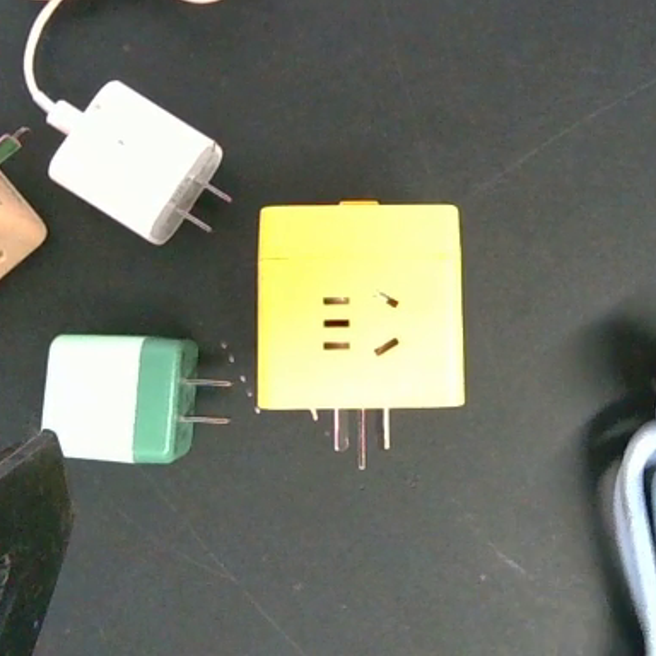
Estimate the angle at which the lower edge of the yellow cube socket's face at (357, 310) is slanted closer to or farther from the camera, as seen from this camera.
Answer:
closer to the camera by 2°
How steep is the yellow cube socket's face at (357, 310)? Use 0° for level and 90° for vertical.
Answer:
1°
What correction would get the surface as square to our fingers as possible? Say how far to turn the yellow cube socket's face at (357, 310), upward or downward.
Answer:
turn it downward by 32°
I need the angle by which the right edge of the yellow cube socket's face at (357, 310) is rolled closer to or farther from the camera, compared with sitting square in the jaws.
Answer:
farther from the camera by 2°
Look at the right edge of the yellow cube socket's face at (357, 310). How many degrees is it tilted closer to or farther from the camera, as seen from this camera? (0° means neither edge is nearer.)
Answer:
0°
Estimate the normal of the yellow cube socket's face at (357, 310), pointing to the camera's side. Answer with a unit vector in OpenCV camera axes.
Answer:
(-0.04, 0.00, -1.00)
